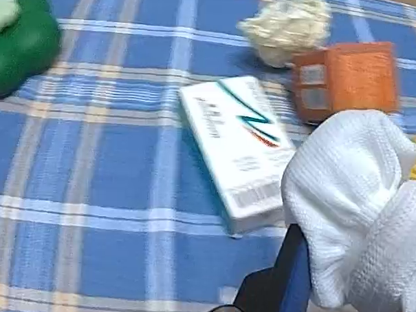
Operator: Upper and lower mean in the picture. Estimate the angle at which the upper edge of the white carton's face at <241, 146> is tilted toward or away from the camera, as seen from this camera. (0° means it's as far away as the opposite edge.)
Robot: away from the camera by 38°
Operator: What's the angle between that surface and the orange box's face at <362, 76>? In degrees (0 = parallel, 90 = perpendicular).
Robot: 41°
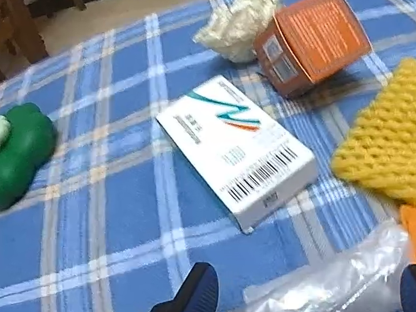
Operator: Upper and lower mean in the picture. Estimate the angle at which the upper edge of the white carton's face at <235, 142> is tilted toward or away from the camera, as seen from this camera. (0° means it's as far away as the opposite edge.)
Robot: away from the camera by 41°
